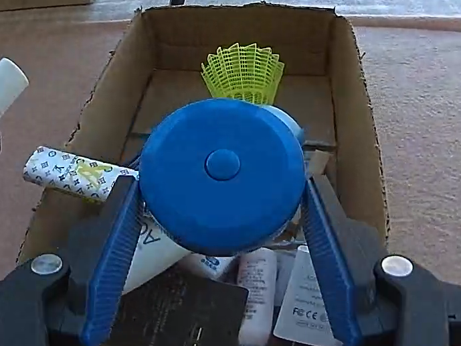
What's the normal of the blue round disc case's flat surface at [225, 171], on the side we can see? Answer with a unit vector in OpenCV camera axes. (-0.02, -0.35, -0.93)
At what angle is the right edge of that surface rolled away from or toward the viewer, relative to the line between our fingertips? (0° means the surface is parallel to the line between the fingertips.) 3 deg toward
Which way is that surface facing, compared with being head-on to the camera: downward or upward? up
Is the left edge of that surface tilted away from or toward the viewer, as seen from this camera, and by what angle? 2 deg away
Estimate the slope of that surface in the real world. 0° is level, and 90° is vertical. 16 deg
